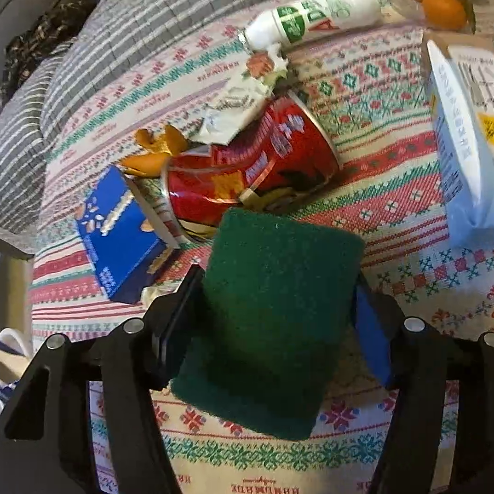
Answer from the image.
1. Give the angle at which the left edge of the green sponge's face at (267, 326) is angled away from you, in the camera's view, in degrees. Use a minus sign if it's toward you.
8
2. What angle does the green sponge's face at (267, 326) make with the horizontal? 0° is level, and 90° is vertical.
12°.
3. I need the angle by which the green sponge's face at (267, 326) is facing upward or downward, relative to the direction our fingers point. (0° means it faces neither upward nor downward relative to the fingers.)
39° up.
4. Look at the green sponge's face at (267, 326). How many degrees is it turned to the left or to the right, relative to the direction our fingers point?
9° left.
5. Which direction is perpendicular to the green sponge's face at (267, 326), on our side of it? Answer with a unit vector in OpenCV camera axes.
[-0.21, -0.26, -0.94]
